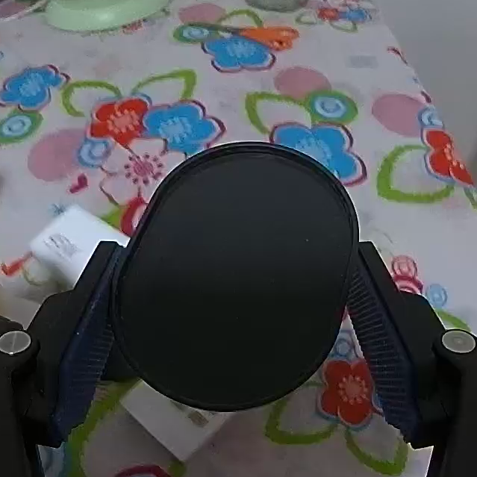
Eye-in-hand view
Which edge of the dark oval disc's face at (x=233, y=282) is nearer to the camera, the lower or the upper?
The lower edge.
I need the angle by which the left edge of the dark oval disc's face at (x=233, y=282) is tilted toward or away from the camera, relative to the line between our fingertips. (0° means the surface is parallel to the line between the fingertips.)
Away from the camera by 4°.
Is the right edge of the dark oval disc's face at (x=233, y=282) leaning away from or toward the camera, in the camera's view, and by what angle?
Toward the camera by 4°.
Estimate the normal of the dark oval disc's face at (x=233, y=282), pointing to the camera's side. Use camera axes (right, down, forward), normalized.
(-0.05, -0.46, -0.89)
